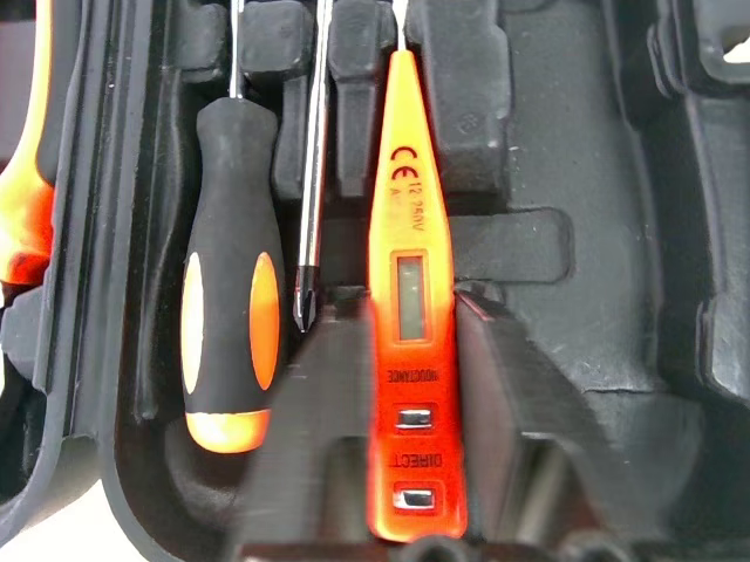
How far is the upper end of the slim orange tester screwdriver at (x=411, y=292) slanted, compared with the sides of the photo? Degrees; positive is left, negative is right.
1
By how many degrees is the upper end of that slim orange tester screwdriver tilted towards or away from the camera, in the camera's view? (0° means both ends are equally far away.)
Away from the camera by 19°.
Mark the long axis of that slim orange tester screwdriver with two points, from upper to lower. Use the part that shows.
(x=404, y=47) and (x=416, y=542)
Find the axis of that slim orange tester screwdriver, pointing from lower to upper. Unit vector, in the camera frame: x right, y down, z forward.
(0.00, -0.96, 0.28)
